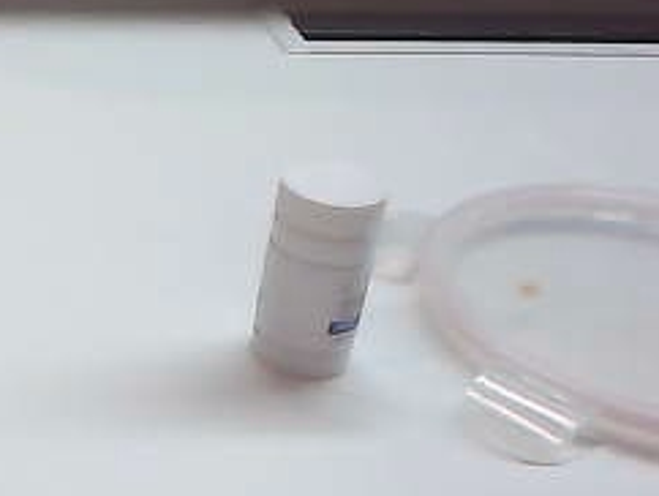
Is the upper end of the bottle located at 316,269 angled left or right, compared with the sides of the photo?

right

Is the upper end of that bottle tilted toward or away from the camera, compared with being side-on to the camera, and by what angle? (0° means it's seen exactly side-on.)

toward the camera by 30 degrees

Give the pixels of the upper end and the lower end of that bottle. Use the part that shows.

337,163 and 296,374

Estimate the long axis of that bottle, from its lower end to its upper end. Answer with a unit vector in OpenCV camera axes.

[0.16, -0.86, -0.48]

